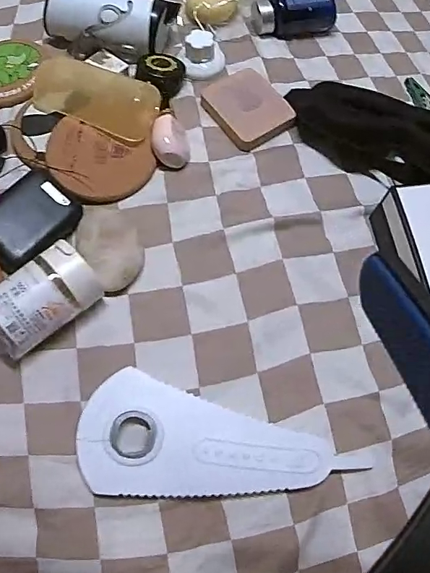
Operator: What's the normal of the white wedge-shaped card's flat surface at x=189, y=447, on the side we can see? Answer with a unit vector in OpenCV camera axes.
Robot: (0.08, -0.34, -0.94)
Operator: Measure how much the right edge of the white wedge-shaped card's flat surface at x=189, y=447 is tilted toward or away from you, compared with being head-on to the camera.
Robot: 2° away
